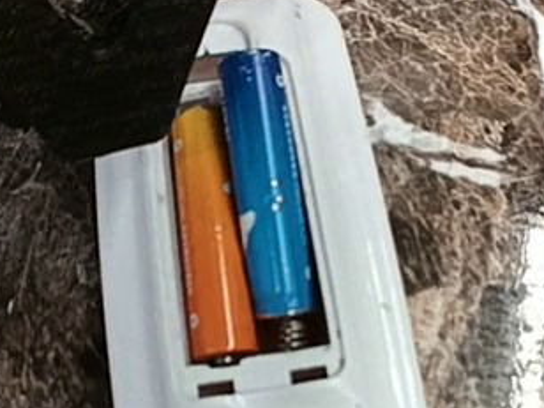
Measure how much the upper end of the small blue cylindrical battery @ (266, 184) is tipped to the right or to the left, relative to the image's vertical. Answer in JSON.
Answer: {"direction": "left", "degrees": 7}
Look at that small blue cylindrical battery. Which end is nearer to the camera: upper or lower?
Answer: lower
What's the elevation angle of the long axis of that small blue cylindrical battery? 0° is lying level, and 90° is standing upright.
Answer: 11 deg
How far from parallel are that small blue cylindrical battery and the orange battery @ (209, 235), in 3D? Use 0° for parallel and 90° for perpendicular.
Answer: 9 deg
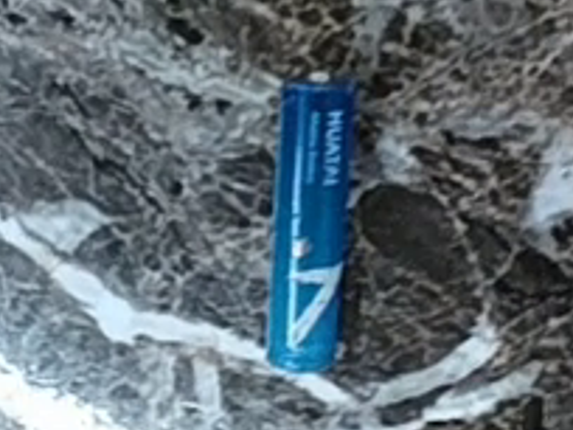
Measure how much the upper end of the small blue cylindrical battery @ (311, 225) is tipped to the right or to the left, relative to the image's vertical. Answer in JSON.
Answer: {"direction": "right", "degrees": 4}
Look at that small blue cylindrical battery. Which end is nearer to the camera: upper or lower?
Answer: upper
